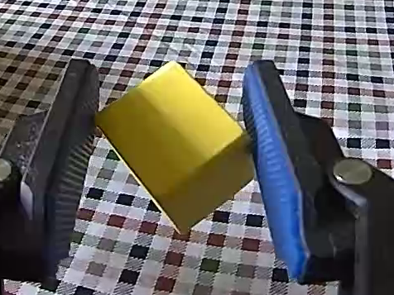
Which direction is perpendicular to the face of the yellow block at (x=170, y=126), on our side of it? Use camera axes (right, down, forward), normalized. x=-0.13, y=-0.35, z=-0.93
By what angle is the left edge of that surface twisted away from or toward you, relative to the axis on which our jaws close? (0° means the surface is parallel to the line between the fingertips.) 11° away
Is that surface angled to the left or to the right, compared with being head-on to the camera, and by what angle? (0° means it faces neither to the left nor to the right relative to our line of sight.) 11° left
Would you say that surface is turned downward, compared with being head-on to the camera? No
